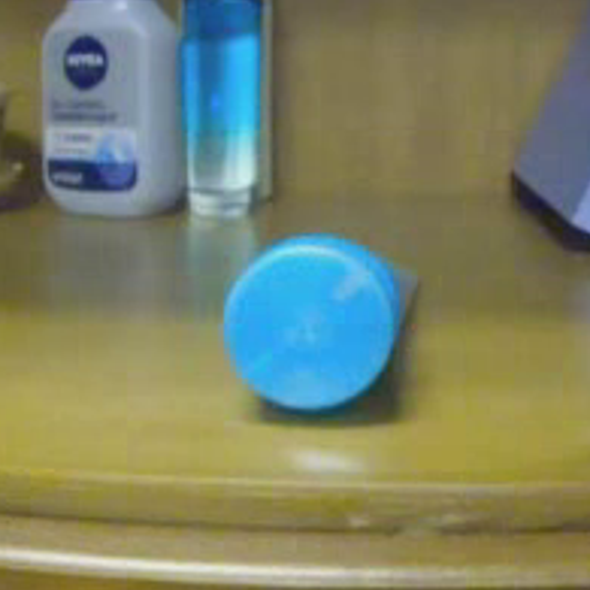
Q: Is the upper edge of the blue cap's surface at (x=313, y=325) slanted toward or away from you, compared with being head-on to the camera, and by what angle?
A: toward by 12 degrees
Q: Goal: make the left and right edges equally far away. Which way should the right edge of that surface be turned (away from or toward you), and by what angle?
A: turn it away from me by 5 degrees
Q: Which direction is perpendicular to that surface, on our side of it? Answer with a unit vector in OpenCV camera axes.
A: x=-0.10, y=0.17, z=-0.98
